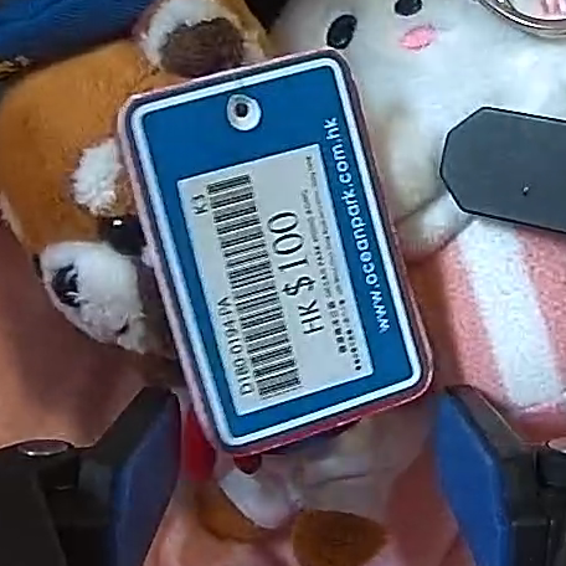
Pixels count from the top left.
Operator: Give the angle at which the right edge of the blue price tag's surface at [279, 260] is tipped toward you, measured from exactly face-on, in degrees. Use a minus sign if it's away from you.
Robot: -14
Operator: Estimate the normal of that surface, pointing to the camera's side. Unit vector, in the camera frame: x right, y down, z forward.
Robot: x=0.25, y=0.01, z=-0.97
